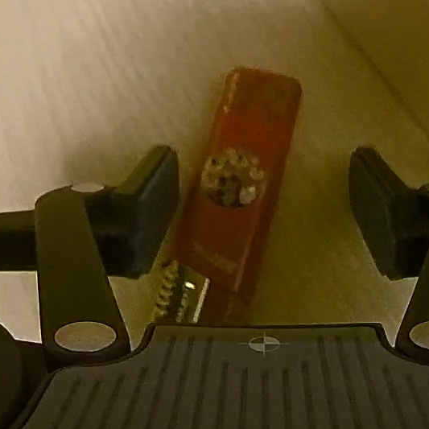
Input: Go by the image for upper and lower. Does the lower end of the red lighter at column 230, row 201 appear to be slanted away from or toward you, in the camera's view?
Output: Toward.
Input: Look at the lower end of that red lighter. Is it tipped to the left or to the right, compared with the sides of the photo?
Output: Left.
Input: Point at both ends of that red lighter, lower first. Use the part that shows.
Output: column 193, row 331 and column 266, row 70
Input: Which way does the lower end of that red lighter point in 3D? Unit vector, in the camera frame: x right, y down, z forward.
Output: (-0.26, 0.91, -0.32)
